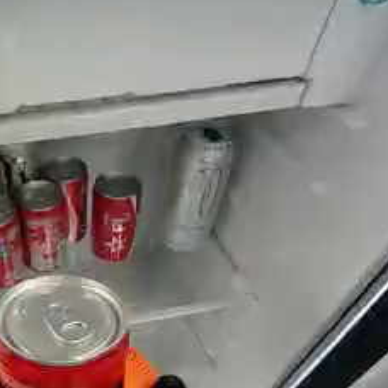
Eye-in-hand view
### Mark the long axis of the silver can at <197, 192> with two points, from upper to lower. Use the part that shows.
<213, 128> and <182, 251>

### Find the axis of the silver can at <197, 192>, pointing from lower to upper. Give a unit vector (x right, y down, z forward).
(0.17, -0.82, -0.54)

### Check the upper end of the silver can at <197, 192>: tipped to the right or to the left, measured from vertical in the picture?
To the right

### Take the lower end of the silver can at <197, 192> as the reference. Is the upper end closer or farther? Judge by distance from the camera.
Closer

